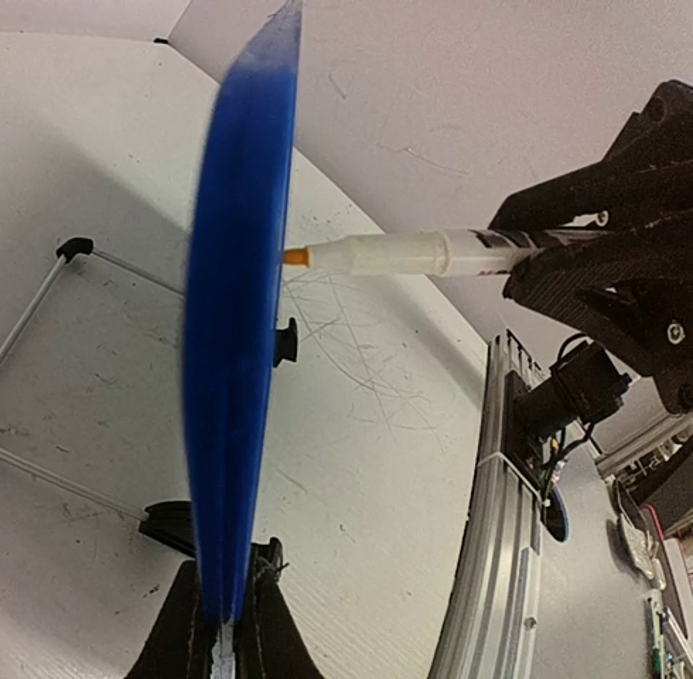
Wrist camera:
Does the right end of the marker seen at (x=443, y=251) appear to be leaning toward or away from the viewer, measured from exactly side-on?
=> away
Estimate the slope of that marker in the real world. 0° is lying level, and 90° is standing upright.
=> 36 deg
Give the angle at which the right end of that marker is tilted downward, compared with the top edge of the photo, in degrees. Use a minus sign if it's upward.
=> -4
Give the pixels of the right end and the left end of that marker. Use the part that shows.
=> (x=602, y=241) and (x=285, y=265)
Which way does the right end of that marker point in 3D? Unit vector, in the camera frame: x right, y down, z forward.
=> (0.97, -0.11, 0.23)
